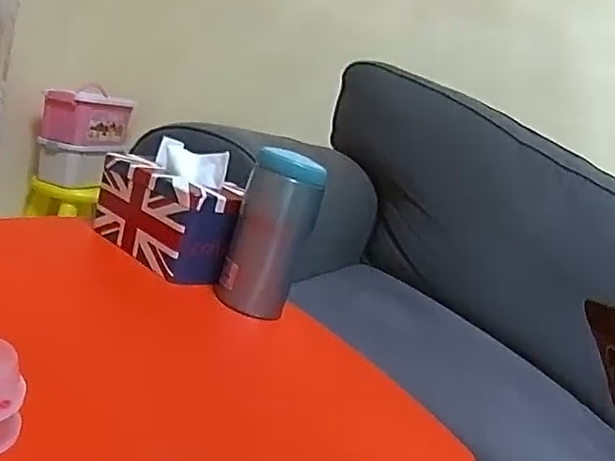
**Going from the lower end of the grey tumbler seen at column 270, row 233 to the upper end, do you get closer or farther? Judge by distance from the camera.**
closer

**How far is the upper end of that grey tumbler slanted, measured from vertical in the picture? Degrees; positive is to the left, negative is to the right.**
-18

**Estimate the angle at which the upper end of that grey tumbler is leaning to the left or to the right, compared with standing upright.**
0°

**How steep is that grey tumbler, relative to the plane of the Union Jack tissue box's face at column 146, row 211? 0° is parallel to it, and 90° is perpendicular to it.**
0°

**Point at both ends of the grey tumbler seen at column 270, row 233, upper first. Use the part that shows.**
column 295, row 152 and column 244, row 313

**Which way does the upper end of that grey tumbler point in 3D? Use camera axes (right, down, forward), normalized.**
x=0.34, y=-0.92, z=-0.19

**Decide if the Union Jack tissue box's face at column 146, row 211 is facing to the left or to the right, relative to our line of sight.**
to the left

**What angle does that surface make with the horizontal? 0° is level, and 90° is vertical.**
89°

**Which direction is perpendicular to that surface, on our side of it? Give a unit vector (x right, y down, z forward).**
x=-0.64, y=-0.07, z=-0.77

